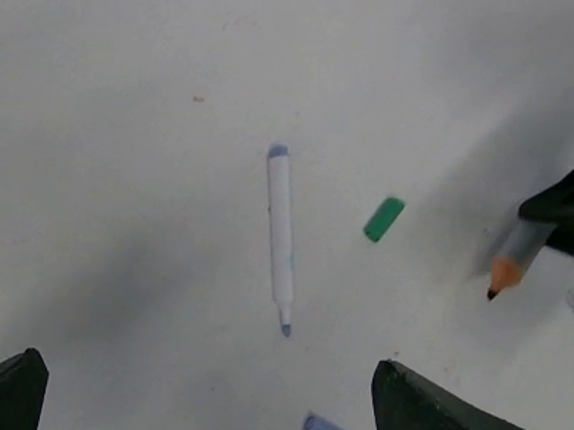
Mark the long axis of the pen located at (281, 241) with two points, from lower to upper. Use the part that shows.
(284, 336) and (278, 143)
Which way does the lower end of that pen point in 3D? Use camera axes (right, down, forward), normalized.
[0.04, 0.99, -0.15]
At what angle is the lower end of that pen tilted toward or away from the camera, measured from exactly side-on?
Toward by 6 degrees
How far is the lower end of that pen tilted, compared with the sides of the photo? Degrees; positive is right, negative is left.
2
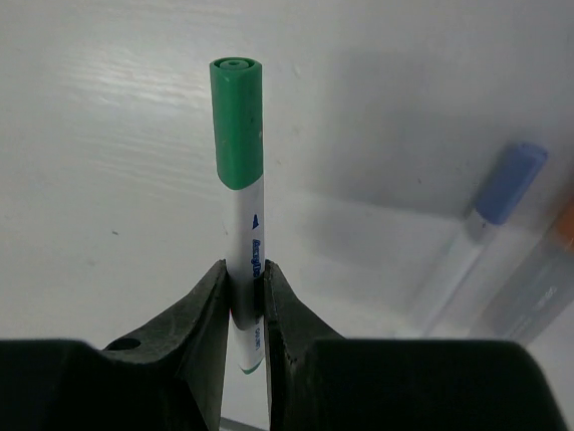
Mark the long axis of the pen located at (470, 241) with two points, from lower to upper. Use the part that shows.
(412, 328) and (533, 144)
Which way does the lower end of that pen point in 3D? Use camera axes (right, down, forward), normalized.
[-0.18, 0.77, 0.61]
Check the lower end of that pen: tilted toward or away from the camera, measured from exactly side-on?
Away
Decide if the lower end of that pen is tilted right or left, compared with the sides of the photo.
Left
